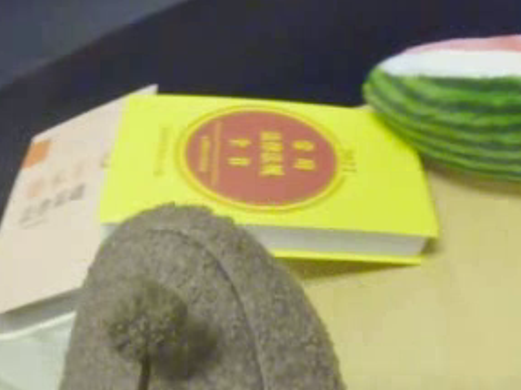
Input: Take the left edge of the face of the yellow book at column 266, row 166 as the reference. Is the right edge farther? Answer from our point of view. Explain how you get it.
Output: Normal (right, down, forward): [0.15, -0.69, -0.71]
Result: yes
